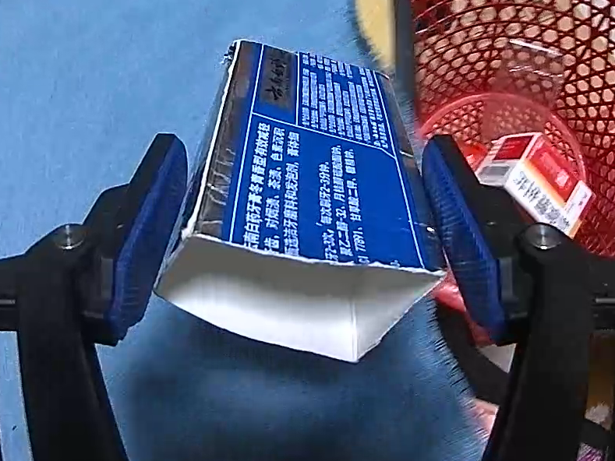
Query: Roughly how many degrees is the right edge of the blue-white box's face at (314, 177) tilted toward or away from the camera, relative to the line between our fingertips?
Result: 13° away.
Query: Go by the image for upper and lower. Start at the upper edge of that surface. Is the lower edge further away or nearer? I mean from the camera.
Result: Nearer.
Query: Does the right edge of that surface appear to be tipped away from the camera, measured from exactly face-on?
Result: Yes.
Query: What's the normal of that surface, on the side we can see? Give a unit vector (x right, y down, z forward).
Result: [0.25, -0.59, -0.77]
